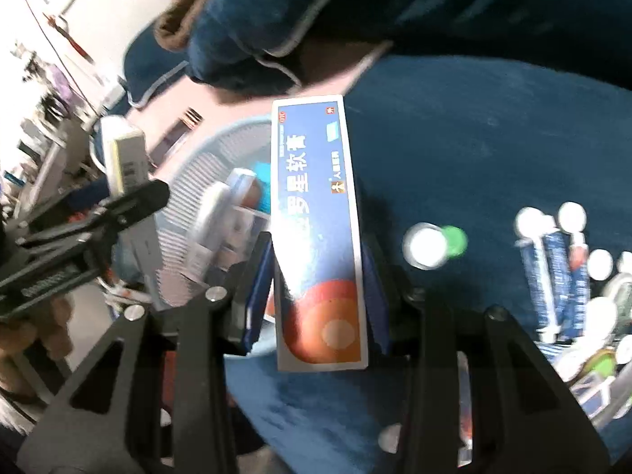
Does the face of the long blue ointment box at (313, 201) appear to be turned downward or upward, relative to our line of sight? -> upward
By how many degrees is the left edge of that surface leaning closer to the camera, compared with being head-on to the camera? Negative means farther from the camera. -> -4
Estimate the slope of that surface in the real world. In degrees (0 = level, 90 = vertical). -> 22 deg
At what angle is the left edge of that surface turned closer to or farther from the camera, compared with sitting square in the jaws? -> 3 deg farther from the camera
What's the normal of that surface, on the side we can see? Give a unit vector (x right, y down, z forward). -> x=-0.05, y=-0.17, z=-0.98
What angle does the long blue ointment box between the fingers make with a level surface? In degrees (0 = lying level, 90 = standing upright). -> 12 deg
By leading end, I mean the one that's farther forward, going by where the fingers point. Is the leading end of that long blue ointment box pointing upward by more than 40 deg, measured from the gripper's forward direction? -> yes
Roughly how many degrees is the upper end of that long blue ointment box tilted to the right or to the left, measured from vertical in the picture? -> 3 deg to the left
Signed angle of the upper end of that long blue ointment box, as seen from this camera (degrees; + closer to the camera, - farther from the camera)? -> -12
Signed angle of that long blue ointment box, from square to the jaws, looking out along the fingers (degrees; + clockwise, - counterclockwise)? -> -3
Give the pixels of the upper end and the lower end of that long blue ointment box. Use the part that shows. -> (309, 95) and (322, 372)
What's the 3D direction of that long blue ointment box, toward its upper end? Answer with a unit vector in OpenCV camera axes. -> x=-0.05, y=-0.99, z=0.16
